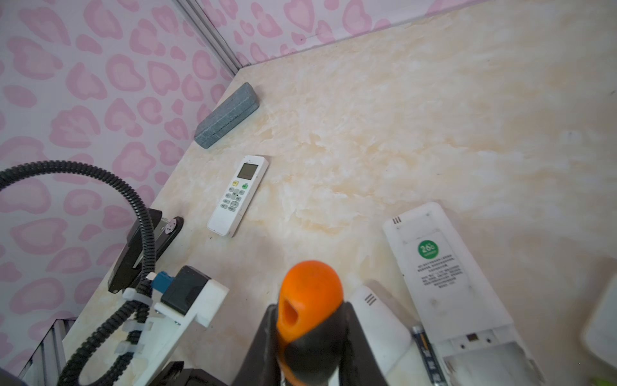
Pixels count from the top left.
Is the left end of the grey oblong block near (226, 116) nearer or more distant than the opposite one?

More distant

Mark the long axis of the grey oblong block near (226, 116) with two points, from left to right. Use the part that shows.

(196, 142) and (255, 91)

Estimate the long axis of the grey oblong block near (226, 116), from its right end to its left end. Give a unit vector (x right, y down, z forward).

(-0.82, 0.54, 0.18)

